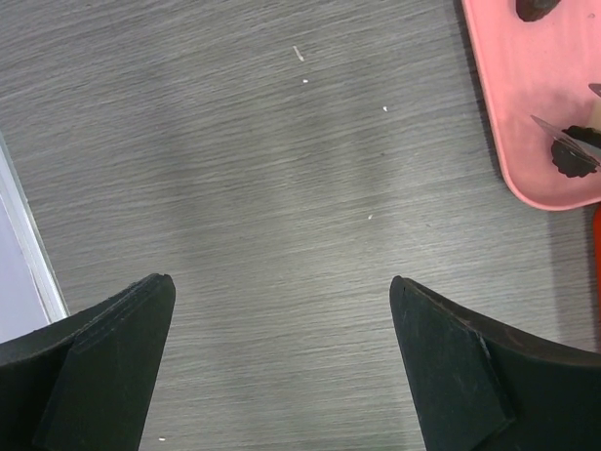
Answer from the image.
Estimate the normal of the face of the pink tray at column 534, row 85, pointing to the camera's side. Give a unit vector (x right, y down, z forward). [-0.14, 0.21, -0.97]
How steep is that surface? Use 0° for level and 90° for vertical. 1°
